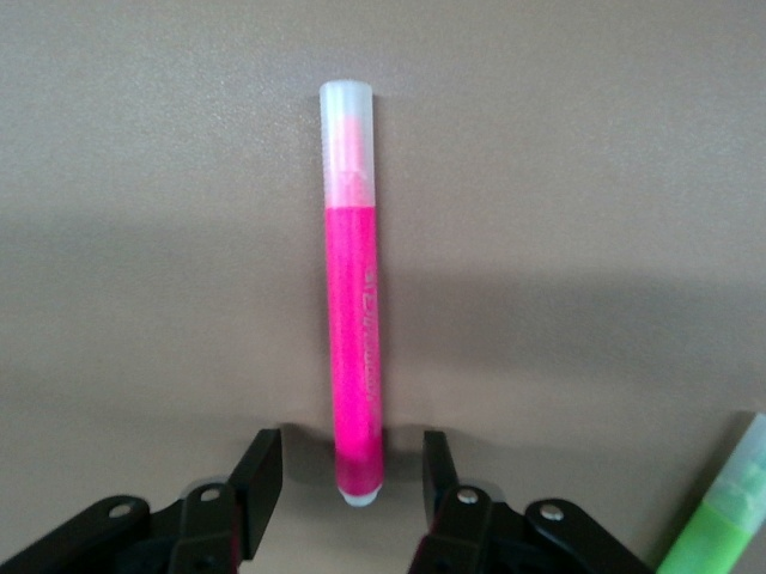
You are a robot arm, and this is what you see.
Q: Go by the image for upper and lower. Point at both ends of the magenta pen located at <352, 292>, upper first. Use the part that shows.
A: <345, 80> and <360, 505>
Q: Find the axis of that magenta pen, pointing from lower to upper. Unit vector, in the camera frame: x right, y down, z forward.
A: [-0.03, -0.99, -0.12]
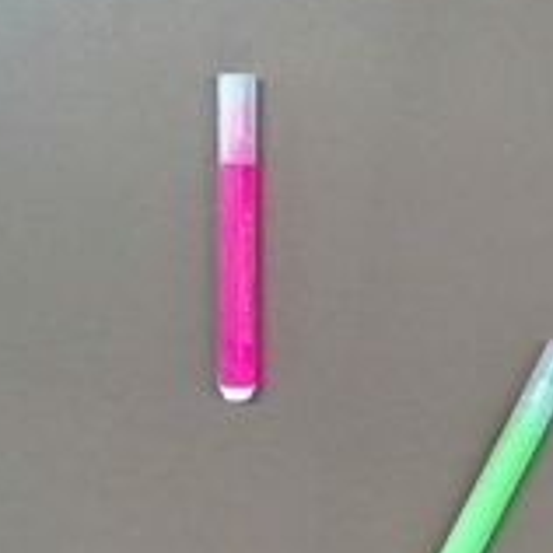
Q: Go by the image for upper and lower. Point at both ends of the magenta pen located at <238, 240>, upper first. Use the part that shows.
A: <238, 74> and <238, 400>
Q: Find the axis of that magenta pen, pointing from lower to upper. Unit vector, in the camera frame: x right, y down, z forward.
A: [0.01, -1.00, -0.09]
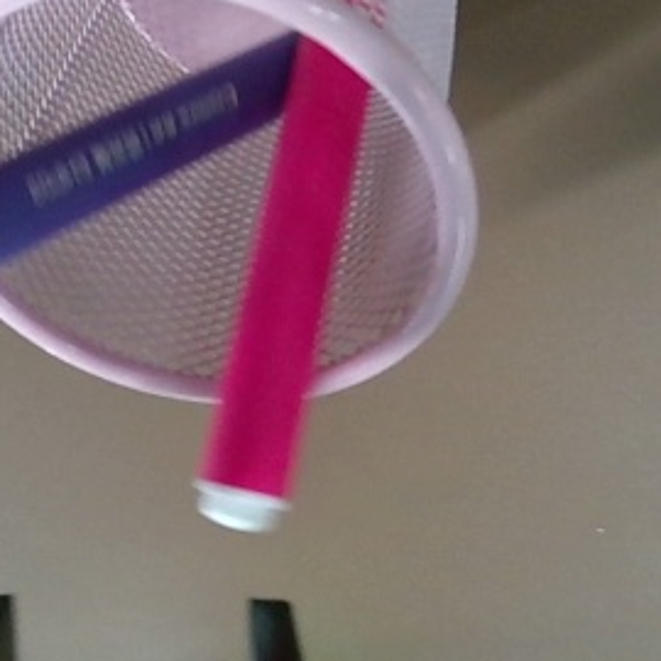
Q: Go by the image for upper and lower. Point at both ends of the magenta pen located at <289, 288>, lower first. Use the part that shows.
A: <236, 527> and <342, 46>
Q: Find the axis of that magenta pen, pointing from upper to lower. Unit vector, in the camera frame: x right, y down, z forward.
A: [-0.21, 0.97, -0.12]
